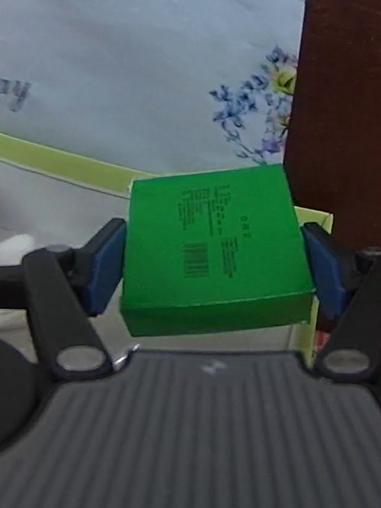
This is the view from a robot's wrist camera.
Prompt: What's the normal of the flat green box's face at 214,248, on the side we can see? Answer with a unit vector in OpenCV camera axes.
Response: (-0.15, -0.62, -0.77)

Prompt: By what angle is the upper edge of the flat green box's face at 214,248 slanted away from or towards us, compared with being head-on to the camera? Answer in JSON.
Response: {"direction": "away", "degrees": 39}

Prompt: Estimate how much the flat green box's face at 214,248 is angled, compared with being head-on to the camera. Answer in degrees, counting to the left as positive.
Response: 8

